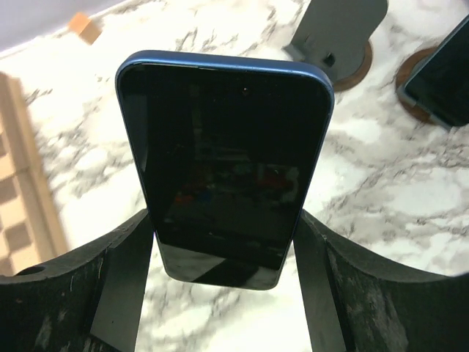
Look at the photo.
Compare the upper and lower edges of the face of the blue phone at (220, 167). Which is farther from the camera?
the lower edge
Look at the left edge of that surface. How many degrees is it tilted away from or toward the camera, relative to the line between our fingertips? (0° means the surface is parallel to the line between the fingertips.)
4 deg away from the camera
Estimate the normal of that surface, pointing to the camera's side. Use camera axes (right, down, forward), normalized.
[-0.07, 0.69, -0.72]
